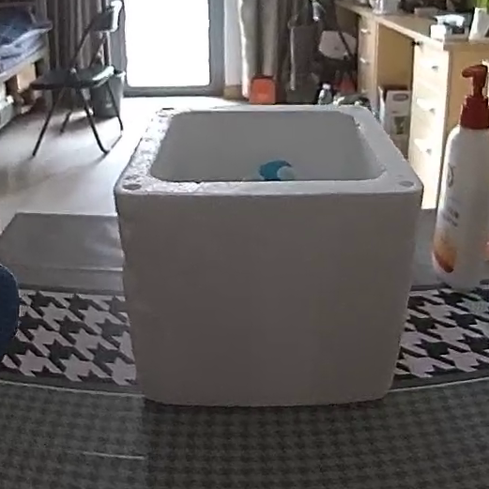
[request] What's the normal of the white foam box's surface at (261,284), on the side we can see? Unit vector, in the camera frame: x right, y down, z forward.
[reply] x=0.00, y=0.49, z=-0.87
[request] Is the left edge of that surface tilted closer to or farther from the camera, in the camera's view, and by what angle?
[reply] closer to the camera by 2 degrees
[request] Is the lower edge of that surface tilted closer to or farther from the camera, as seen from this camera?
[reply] farther from the camera
